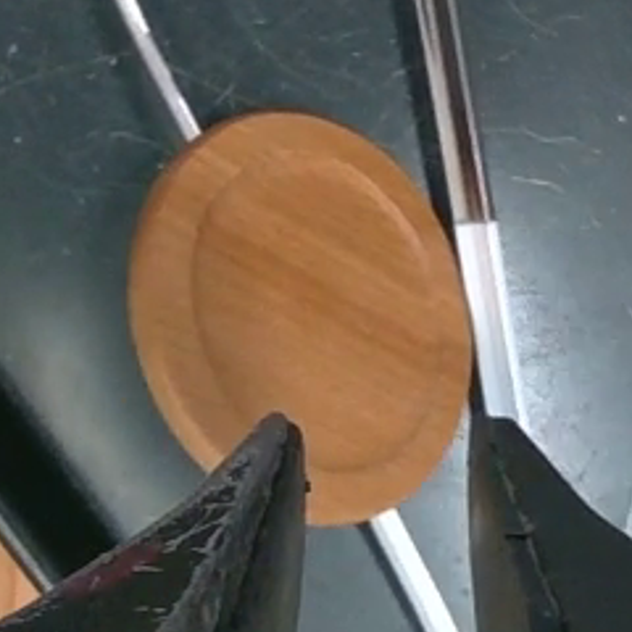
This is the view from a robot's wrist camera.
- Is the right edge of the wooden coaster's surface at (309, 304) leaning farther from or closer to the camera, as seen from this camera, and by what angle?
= 36° farther.
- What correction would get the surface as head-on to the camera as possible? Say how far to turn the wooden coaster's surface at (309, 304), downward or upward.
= Turn it 15° down.
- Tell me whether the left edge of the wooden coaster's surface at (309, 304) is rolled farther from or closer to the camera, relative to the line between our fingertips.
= Closer.
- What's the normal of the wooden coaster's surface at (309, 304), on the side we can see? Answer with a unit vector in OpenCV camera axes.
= [0.59, -0.20, -0.79]
